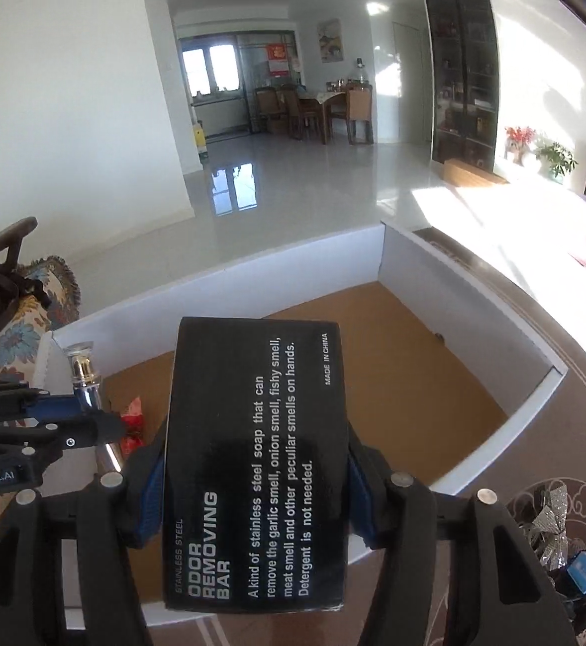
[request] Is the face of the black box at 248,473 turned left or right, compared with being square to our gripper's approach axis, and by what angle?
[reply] right by 3°
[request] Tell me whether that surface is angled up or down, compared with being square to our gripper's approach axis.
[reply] up
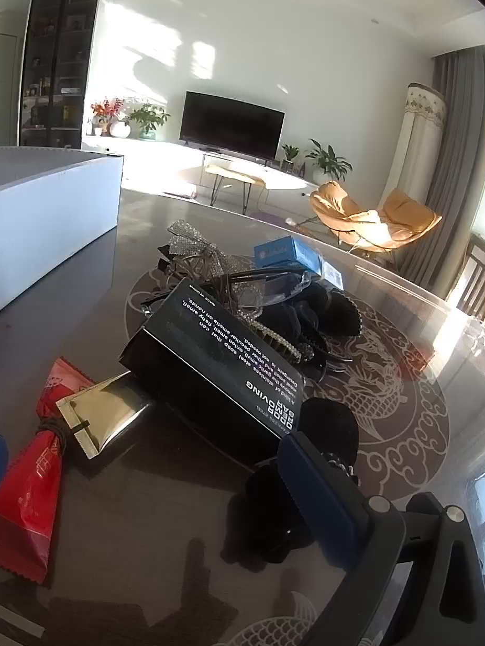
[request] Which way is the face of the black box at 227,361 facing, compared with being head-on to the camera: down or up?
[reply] up
